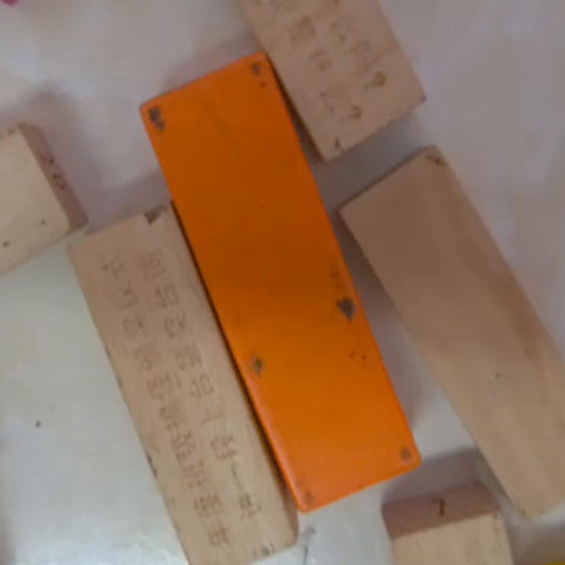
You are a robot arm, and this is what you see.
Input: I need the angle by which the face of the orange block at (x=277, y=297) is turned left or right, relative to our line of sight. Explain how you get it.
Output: Normal (right, down, forward): x=0.02, y=0.16, z=-0.99
Result: 1° right.
